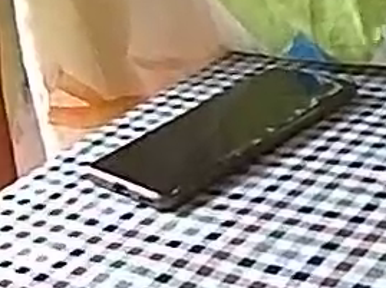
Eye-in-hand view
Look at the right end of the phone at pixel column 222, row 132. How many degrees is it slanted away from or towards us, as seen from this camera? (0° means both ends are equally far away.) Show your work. Ends: right column 345, row 68; left column 102, row 198
Axis, left to right (right, down, forward): (0.77, -0.39, 0.50)
Result: Away from us by 33 degrees.
